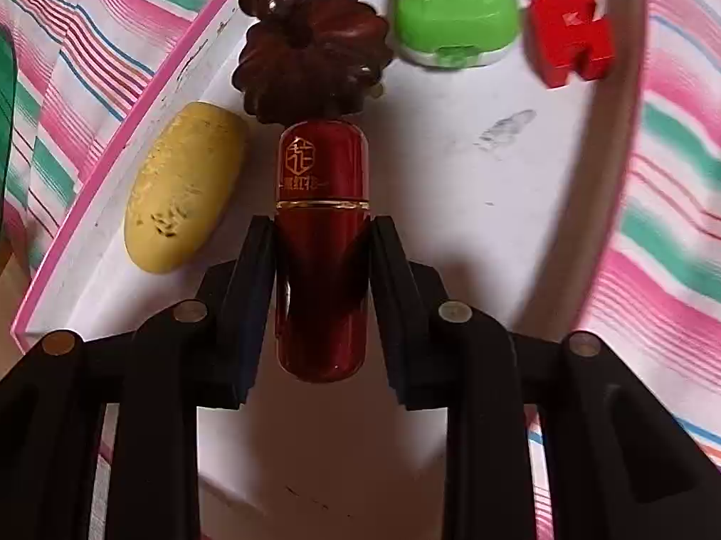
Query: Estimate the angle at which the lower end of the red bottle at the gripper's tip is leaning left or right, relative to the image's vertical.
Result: 1° left.
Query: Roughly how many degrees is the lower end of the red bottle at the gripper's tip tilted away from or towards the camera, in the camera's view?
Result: 7° away from the camera.
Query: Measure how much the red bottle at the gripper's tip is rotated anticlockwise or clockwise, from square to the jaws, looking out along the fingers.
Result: 1° clockwise.
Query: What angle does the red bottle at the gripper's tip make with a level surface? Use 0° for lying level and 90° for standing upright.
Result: 15°.
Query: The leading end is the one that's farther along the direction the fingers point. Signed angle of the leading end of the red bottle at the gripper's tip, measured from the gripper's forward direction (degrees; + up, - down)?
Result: 63
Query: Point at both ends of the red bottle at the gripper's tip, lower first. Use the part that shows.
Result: [317, 382] and [324, 119]
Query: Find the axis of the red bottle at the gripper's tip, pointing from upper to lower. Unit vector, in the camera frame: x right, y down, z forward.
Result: [-0.02, 0.99, 0.15]
